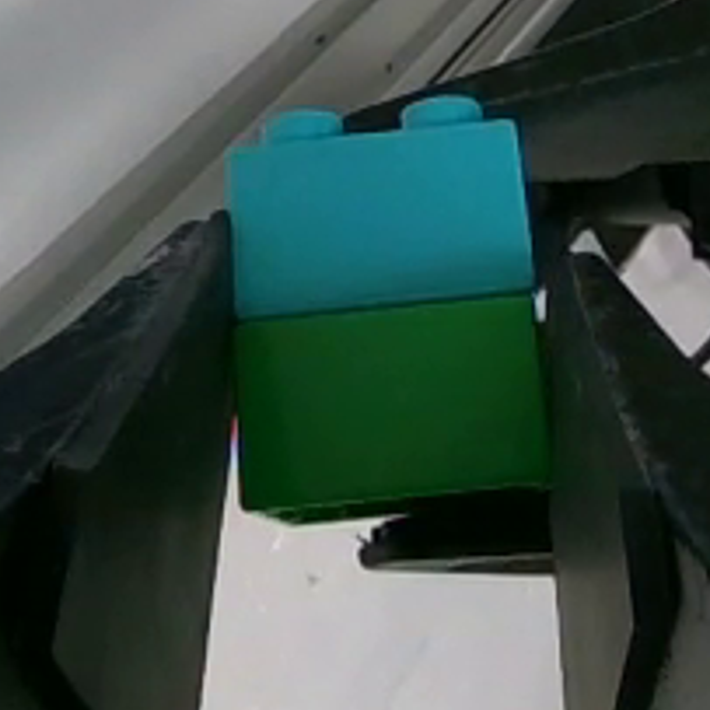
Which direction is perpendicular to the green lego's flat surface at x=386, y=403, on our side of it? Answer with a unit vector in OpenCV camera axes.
[-0.01, -0.04, -1.00]
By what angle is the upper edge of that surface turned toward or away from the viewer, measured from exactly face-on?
0°
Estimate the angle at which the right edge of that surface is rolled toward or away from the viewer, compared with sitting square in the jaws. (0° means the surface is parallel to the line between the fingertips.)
3° away from the viewer
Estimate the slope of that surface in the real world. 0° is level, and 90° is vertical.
48°
